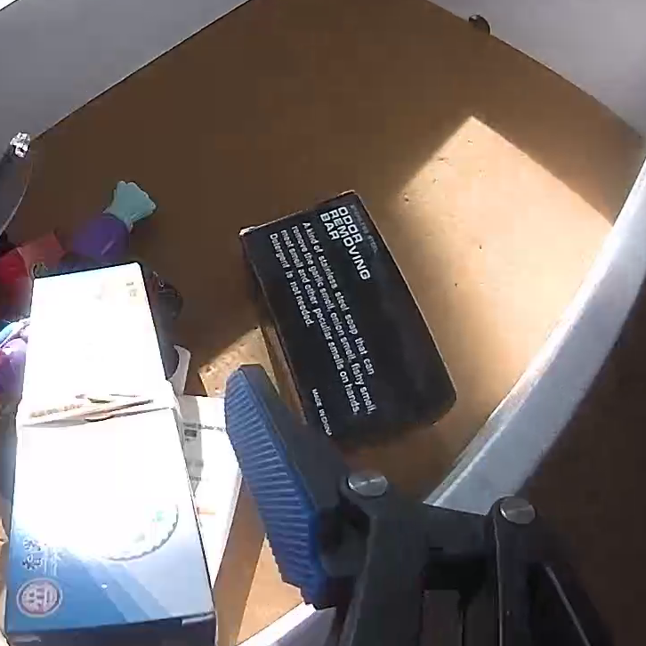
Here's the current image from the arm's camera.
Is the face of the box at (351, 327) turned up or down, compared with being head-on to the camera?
up

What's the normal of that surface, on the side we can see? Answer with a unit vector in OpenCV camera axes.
(0.03, -0.40, -0.91)

